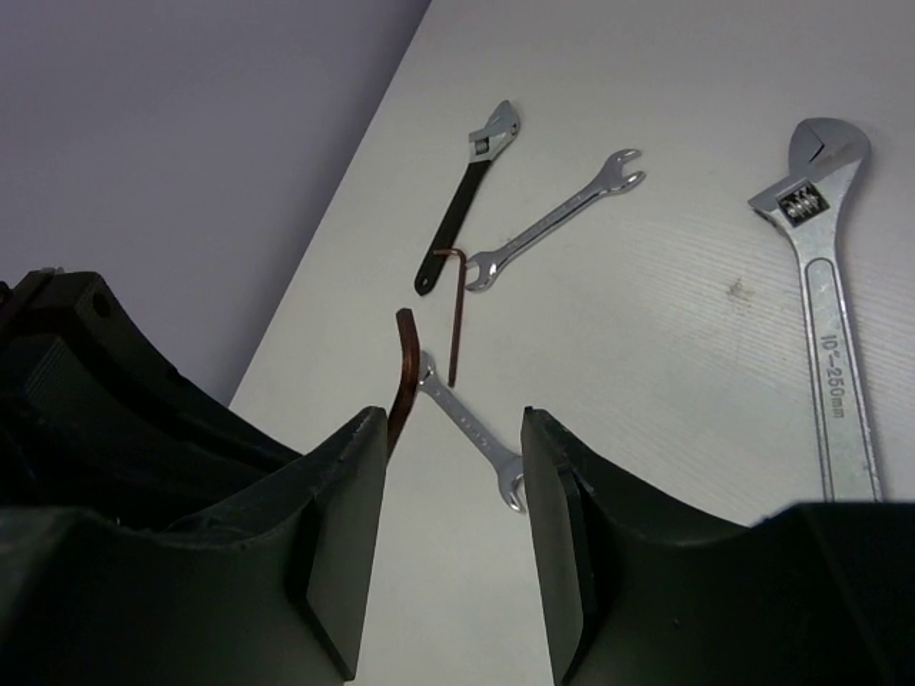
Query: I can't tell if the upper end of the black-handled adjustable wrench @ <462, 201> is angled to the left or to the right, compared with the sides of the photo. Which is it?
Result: Right
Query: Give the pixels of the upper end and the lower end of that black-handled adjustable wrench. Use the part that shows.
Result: <509, 102> and <417, 293>
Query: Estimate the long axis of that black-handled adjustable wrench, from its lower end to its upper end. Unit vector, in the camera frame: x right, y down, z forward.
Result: (0.44, -0.89, -0.10)
